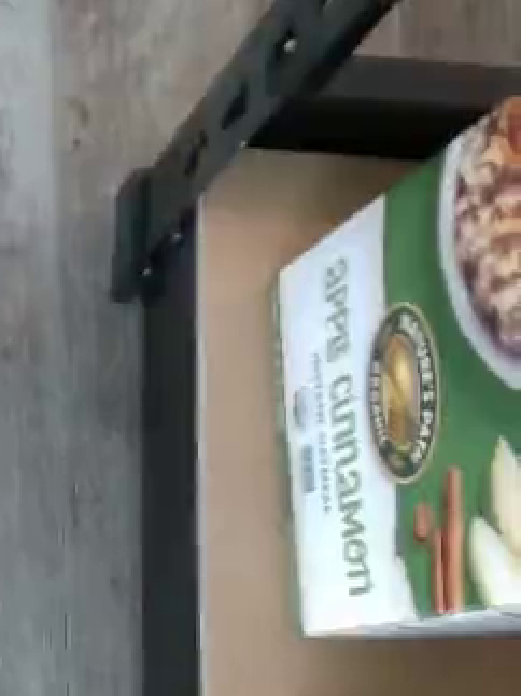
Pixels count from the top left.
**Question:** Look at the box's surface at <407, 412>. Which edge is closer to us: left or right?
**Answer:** the right edge

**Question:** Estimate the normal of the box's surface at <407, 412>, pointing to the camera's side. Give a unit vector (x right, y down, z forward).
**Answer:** x=-0.92, y=-0.03, z=-0.40

